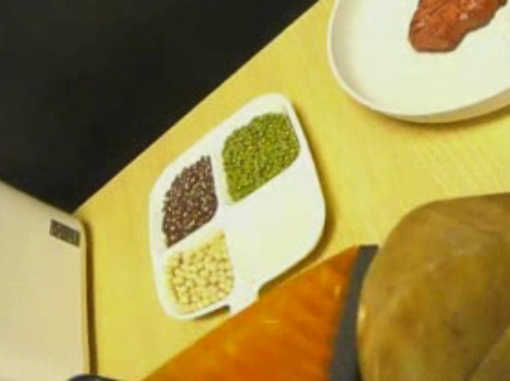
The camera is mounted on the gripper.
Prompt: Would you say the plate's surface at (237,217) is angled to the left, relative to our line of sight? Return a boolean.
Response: True

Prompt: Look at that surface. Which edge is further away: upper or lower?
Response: The upper edge

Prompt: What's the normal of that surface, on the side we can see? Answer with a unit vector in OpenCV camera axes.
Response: [-0.70, -0.37, -0.61]

